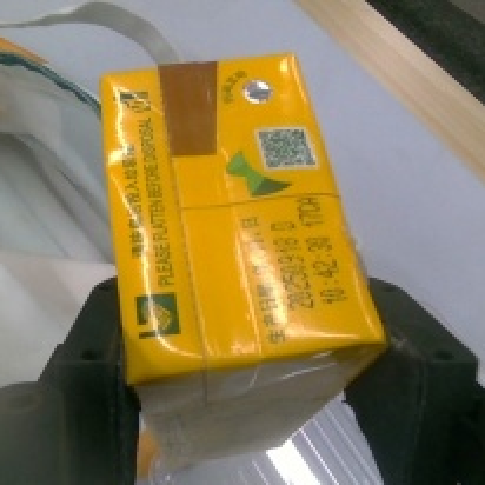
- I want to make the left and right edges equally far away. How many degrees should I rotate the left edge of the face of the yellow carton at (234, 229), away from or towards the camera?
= turn it away from the camera by 4 degrees
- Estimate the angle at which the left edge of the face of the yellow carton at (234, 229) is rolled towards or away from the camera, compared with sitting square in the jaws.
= away by 1 degree
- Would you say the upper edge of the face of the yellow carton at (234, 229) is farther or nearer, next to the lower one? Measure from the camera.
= farther
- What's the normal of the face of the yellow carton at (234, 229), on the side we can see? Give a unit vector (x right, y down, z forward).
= (0.07, -0.41, -0.91)
